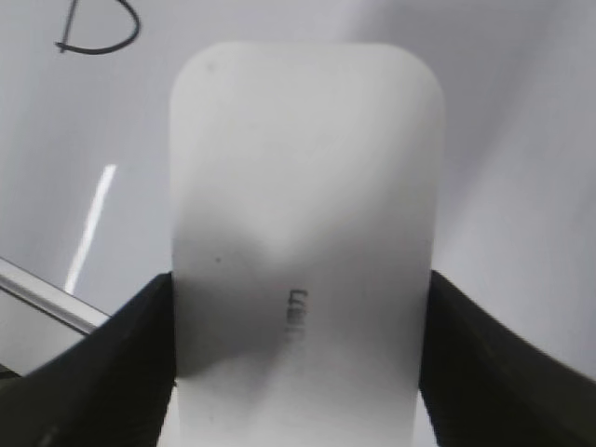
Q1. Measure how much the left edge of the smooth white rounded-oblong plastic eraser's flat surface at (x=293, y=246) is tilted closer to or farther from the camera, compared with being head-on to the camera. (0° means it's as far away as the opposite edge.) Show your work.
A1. Normal (right, down, forward): x=-0.03, y=0.18, z=-0.98
Result: 2° farther.

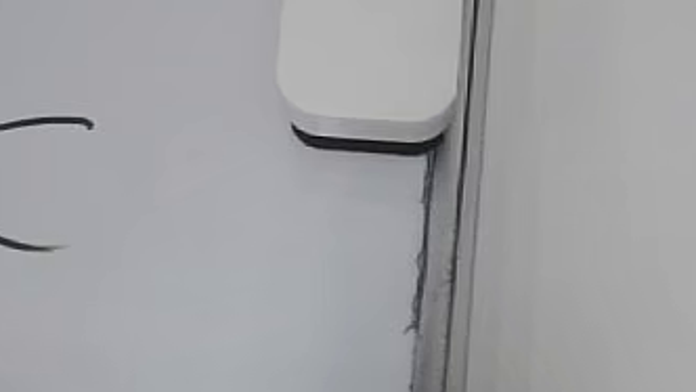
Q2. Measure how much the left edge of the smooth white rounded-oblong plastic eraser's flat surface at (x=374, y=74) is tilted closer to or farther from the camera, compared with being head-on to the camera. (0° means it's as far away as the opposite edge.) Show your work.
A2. Normal (right, down, forward): x=-0.03, y=-0.56, z=-0.83
Result: 0°.

